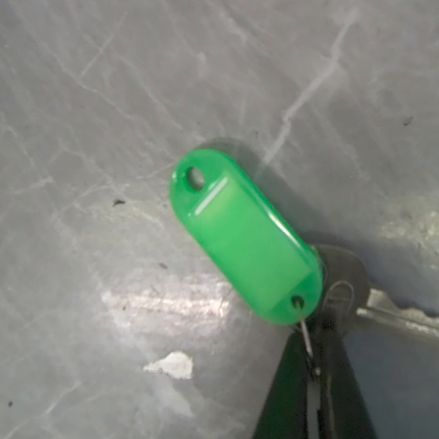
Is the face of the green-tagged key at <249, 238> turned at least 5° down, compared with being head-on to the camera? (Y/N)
Y
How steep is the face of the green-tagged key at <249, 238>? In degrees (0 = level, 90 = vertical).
2°.
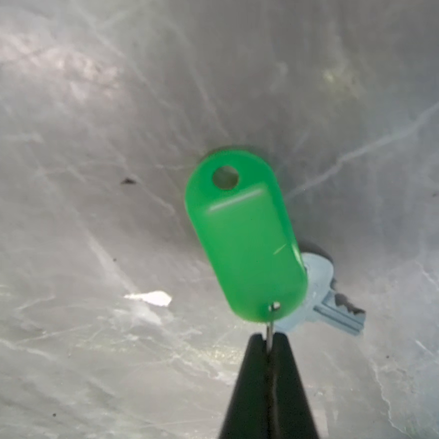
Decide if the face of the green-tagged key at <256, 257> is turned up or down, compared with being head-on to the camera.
Down.
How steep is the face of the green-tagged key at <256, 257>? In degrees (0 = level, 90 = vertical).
10°.
